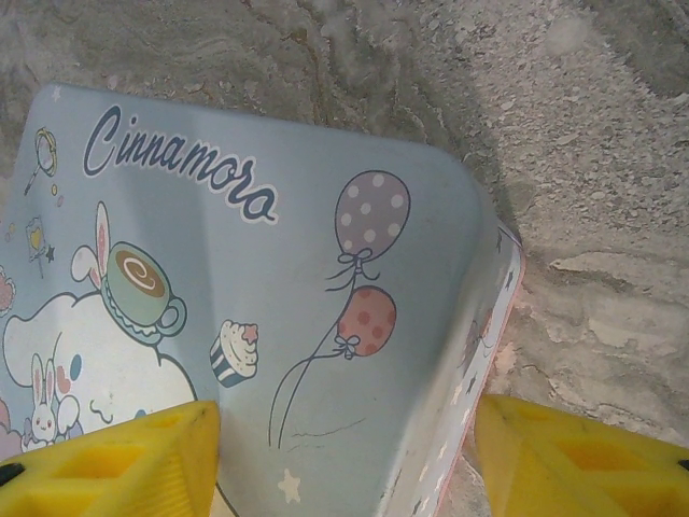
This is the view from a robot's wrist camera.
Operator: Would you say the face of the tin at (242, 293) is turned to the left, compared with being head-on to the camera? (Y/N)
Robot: Y
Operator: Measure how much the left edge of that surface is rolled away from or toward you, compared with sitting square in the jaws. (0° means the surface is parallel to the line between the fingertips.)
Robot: 28 degrees away from me
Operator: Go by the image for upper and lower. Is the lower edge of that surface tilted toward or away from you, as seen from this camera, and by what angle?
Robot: 2 degrees toward me
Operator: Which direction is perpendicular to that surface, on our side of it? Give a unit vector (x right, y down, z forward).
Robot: (-0.48, -0.09, -0.87)
